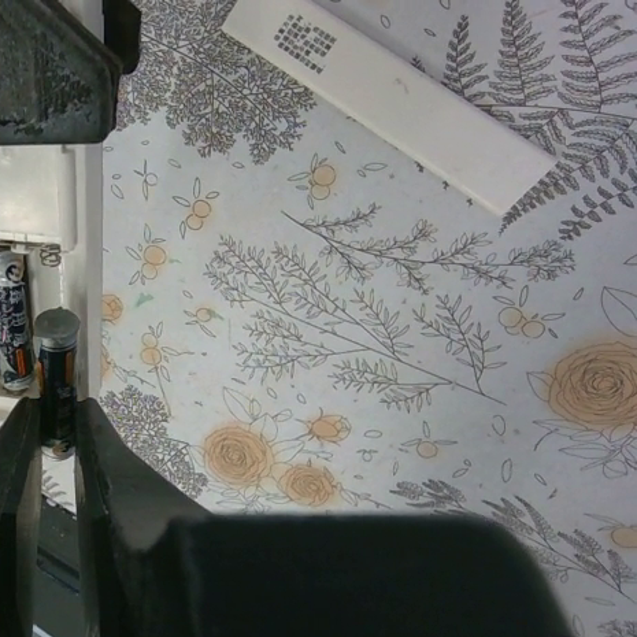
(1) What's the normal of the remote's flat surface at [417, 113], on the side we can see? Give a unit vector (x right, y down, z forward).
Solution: x=-0.08, y=0.32, z=-0.94
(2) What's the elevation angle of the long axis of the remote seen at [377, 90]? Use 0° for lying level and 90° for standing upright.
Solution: 1 degree.
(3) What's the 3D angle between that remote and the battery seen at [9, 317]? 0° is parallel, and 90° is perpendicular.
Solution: 67 degrees.
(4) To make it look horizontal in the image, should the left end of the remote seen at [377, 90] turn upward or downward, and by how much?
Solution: Turn it down by 32 degrees.
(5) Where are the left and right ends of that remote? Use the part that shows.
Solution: [236, 4] and [532, 186]
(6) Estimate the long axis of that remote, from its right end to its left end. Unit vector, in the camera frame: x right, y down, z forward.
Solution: x=-0.79, y=-0.60, z=-0.14
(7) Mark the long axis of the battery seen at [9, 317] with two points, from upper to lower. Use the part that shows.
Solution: [2, 241] and [16, 392]
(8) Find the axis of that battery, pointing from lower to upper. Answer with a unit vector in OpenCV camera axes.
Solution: x=0.21, y=-0.81, z=-0.54
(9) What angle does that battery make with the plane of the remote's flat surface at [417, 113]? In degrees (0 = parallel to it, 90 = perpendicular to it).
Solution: 13 degrees.
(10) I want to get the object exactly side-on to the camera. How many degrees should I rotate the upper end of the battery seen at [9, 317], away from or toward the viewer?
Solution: Turn it away from the viewer by 36 degrees.
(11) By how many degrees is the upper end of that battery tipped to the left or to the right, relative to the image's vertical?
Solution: Left by 5 degrees.
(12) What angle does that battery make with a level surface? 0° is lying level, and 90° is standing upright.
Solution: 15 degrees.
